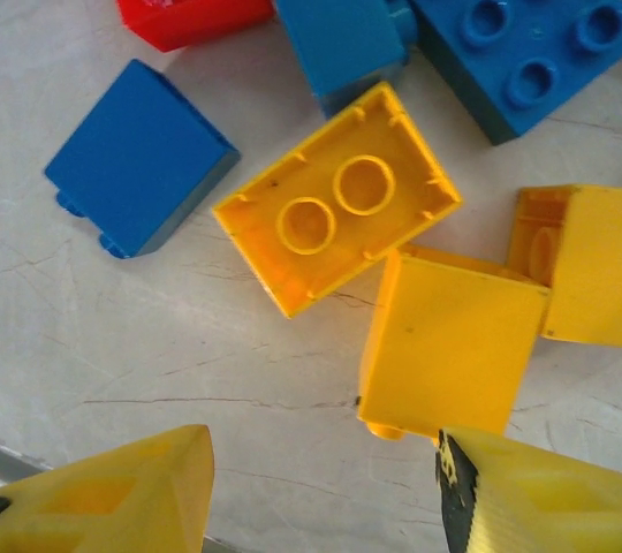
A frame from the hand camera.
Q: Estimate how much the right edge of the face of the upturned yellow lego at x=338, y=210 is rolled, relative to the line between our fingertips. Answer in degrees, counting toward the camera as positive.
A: 6
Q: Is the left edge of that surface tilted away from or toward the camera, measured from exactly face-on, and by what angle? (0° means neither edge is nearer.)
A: away by 4 degrees
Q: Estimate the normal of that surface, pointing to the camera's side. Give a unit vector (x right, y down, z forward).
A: [-0.12, 0.17, -0.98]
